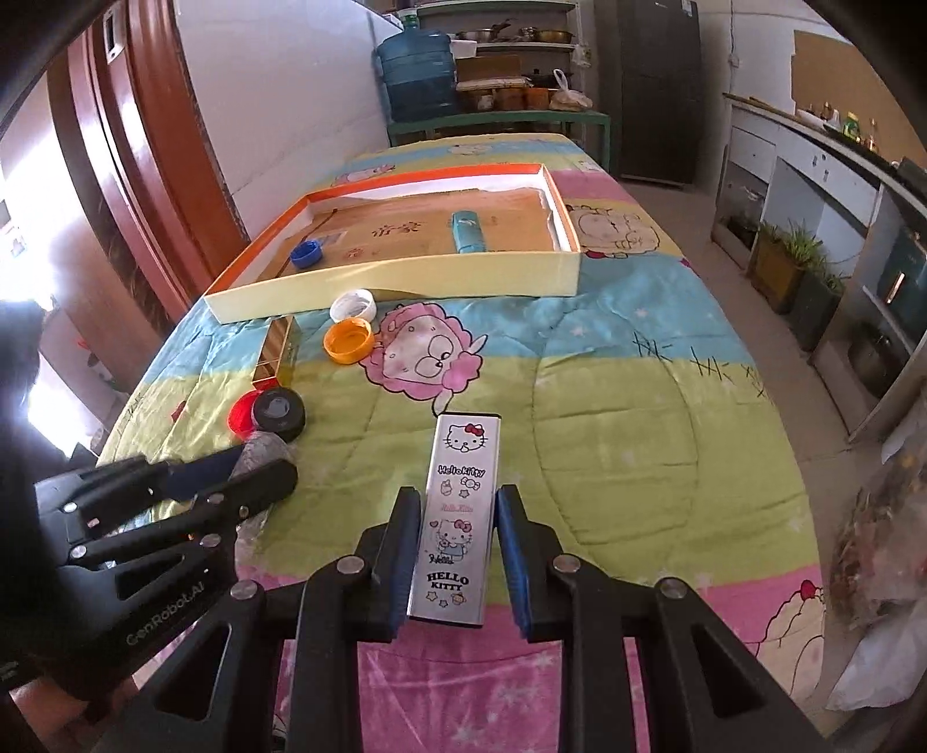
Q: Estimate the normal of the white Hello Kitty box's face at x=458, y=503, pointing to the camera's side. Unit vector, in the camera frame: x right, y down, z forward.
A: x=-0.07, y=-0.62, z=-0.78
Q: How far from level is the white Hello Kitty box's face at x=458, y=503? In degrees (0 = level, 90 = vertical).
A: 4 deg
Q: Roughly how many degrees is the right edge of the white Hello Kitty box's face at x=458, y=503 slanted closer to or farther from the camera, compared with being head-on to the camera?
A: 5 deg closer
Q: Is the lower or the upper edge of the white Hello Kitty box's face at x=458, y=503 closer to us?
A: lower
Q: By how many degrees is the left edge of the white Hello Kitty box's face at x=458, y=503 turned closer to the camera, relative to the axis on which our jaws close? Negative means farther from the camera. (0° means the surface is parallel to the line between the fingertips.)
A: -5
